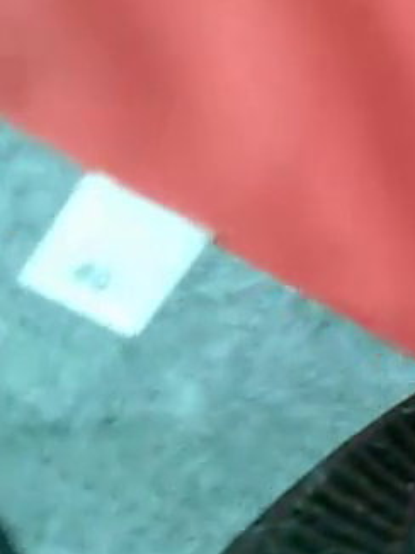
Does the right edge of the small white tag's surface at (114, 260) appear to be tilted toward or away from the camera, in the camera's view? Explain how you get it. Normal (right, down, forward): [-0.37, 0.44, -0.82]
Result: Toward
